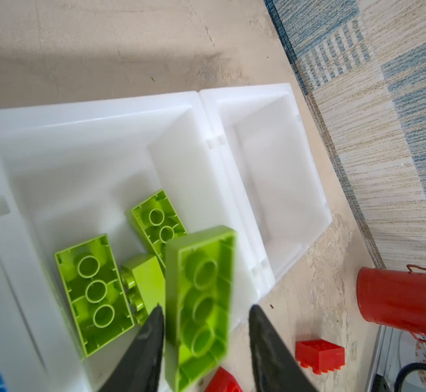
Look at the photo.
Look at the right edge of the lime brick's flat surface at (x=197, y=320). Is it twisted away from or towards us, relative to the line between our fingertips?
Away from us
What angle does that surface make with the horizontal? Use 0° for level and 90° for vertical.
17°
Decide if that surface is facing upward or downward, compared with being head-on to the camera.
Downward
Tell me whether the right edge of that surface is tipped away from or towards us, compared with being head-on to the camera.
Away from us
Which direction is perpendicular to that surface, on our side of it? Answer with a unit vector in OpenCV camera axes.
x=0.50, y=0.14, z=-0.86
